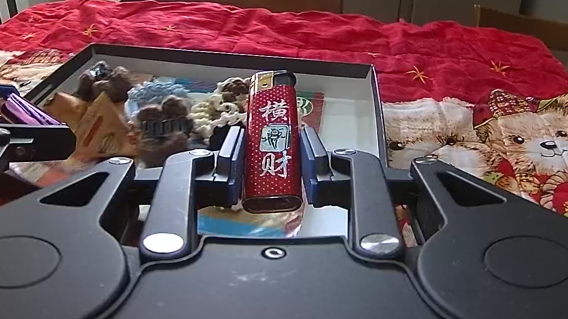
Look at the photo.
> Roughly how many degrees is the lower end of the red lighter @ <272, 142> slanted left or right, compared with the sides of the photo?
Left by 1 degree
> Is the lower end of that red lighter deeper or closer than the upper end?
Closer
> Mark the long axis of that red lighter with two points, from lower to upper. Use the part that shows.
<271, 213> and <273, 70>
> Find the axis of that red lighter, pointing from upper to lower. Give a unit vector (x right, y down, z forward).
x=0.01, y=0.79, z=-0.61
